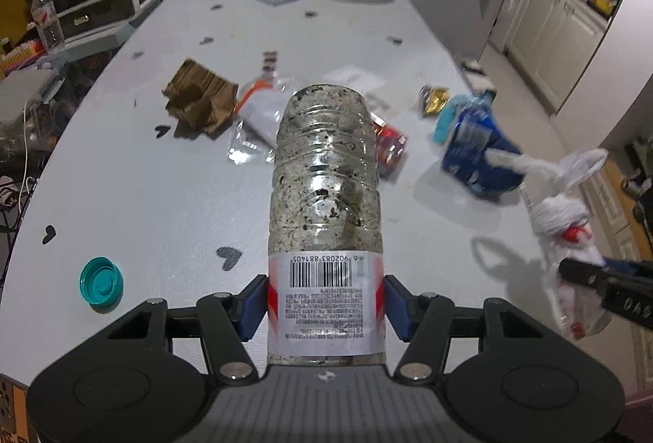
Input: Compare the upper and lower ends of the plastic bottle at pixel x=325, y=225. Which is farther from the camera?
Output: Upper.
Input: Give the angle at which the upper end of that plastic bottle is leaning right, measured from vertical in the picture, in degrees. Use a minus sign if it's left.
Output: 0
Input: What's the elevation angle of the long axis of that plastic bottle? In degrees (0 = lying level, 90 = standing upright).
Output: 9°.
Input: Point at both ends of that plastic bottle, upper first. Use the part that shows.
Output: x=325, y=85 and x=324, y=365
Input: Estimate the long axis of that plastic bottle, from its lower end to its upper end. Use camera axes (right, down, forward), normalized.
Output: [0.00, -0.94, 0.33]
